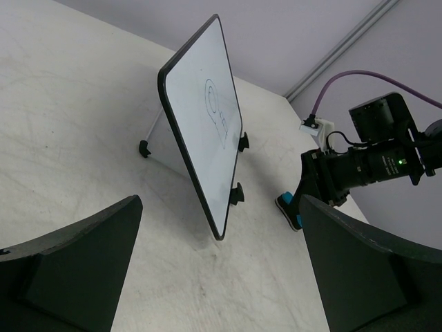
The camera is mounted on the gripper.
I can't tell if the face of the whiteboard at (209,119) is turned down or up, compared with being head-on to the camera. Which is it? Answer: Up.
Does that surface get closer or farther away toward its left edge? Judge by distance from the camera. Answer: Closer.
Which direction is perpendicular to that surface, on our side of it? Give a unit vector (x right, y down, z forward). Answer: [0.96, -0.10, -0.25]
